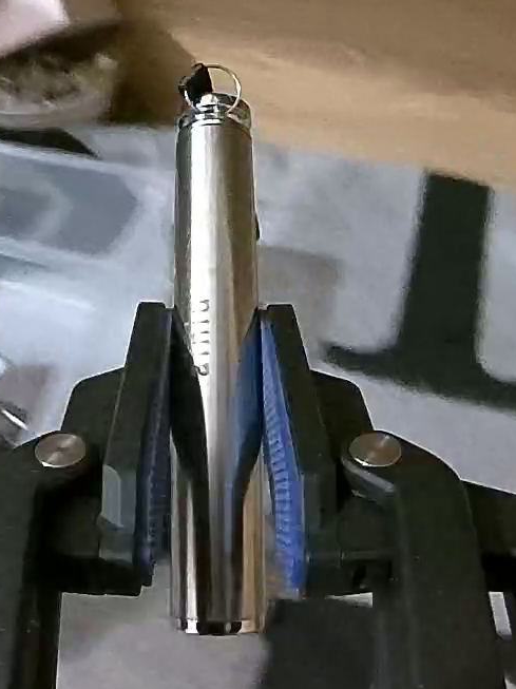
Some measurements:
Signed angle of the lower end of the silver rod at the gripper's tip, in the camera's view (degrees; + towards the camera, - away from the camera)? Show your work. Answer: Ends: lower (221,633); upper (216,83)
Axis, upper to lower (right, down, forward): x=0.03, y=0.96, z=-0.29
Result: 19
